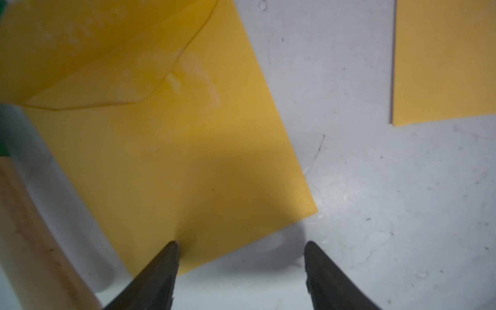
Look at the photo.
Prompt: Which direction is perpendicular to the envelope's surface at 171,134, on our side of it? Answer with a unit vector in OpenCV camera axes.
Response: x=0.04, y=0.21, z=-0.98

